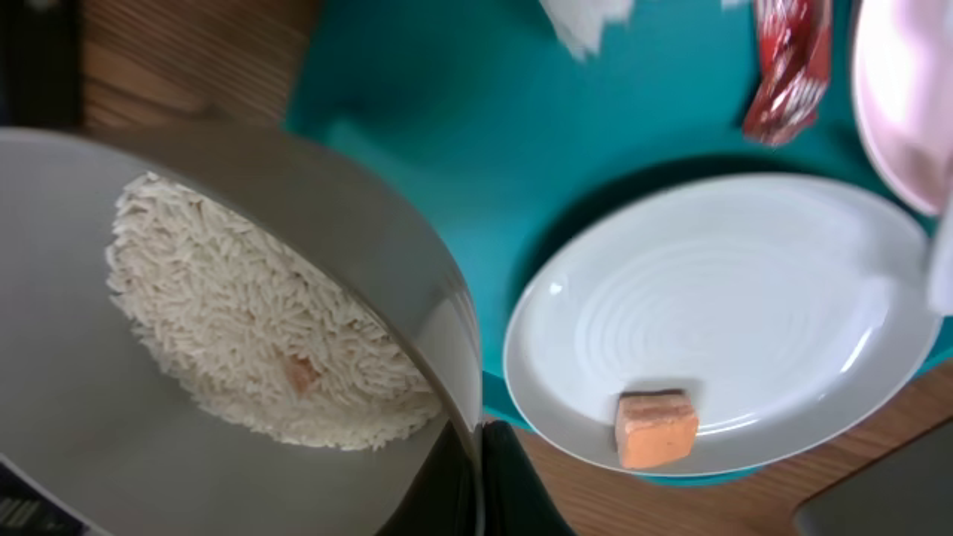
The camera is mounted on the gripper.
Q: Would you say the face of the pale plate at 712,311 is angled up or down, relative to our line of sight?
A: Down.
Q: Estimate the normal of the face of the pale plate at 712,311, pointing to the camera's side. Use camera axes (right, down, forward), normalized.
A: [-0.07, 0.59, -0.81]
